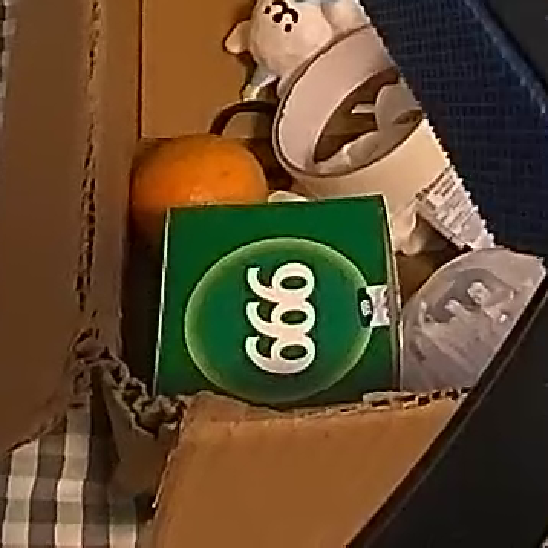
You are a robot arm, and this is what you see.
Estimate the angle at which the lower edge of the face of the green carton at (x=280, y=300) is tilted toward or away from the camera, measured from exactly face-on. Toward by 20 degrees.
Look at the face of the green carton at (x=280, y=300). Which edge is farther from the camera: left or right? Right.
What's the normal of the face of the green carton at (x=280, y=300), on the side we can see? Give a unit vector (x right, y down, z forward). x=0.17, y=-0.36, z=-0.92
